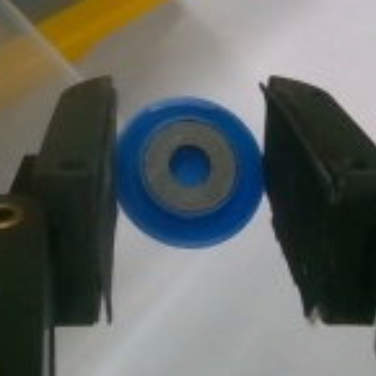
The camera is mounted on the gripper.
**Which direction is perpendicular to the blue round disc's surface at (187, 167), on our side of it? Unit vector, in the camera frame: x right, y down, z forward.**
(0.14, 0.22, -0.97)

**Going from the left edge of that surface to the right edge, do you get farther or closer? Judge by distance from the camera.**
Farther.

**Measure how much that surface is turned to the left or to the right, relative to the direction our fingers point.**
3° right.

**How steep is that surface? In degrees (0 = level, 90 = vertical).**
37°.

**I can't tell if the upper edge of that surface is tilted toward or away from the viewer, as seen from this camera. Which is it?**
Toward.

